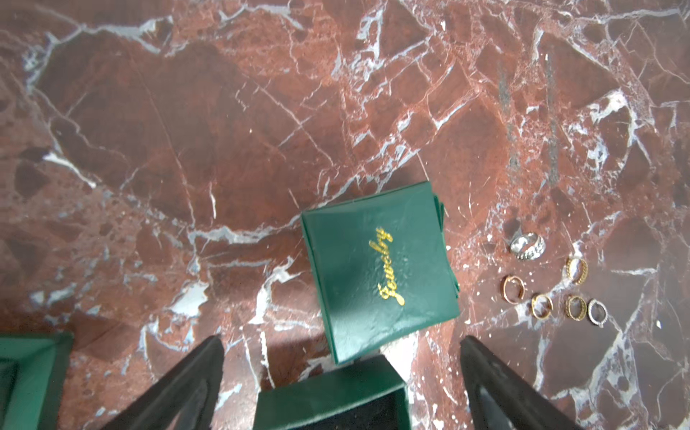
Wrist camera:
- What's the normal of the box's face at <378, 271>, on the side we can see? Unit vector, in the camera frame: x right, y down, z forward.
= [0.23, -0.05, -0.97]
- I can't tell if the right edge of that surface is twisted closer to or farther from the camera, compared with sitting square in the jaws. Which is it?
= Farther from the camera
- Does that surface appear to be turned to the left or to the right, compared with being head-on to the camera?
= To the right
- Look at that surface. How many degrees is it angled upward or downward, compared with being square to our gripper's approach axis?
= Upward by 30°
